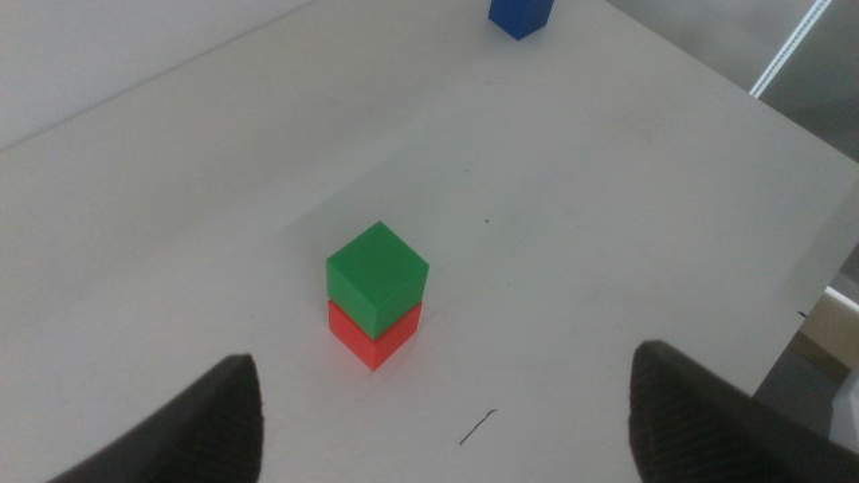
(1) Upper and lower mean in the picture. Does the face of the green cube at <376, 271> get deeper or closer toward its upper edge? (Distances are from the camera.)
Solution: deeper
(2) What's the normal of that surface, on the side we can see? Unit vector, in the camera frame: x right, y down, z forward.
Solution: [0.16, -0.37, -0.91]
